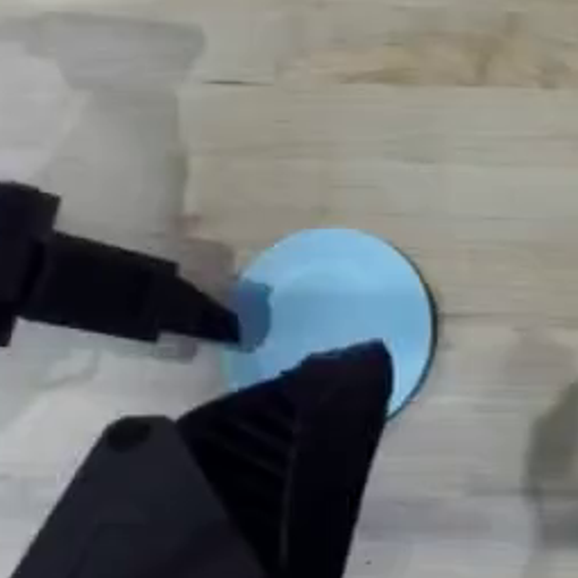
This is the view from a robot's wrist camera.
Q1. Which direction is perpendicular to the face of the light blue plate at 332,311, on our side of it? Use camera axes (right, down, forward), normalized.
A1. [-0.38, -0.17, -0.91]

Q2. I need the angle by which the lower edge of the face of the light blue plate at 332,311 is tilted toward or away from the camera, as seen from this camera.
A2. 9° toward the camera.

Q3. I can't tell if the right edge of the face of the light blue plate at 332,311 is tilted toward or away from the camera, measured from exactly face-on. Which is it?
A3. Toward the camera.

